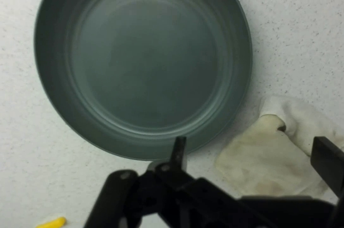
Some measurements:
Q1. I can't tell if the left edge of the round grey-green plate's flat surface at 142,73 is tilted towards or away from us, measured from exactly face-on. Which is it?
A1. Away from us.

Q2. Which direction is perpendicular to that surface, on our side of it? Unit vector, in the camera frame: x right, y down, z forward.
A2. (-0.14, 0.29, -0.95)

